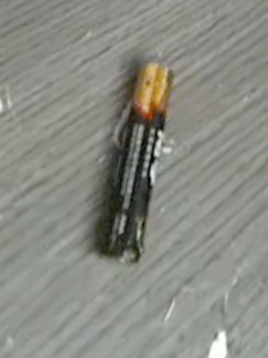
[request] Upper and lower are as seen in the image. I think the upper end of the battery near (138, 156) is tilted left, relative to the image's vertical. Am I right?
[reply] No
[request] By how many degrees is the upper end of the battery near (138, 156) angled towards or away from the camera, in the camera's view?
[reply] 6 degrees away from the camera
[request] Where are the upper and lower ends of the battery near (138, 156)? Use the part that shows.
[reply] (157, 62) and (117, 259)
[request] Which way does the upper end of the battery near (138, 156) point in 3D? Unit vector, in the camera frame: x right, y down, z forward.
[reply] [0.20, -0.97, 0.09]
